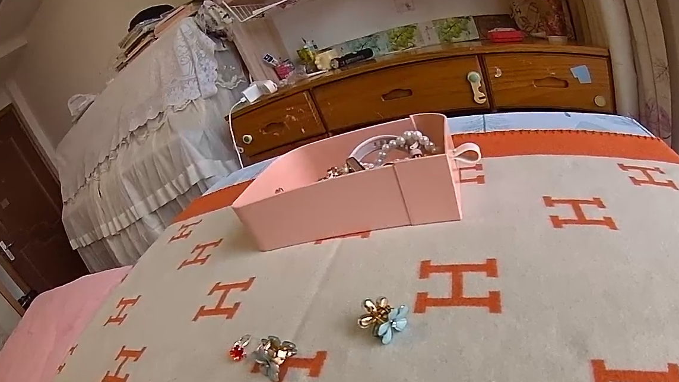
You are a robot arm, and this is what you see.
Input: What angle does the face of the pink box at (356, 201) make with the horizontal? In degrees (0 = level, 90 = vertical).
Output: 89 deg.
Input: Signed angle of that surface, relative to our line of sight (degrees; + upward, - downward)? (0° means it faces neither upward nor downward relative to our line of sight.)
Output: -29
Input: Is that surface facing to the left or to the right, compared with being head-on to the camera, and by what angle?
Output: 14 deg to the left.
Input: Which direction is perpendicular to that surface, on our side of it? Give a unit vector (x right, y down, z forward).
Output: [-0.25, 0.46, -0.85]
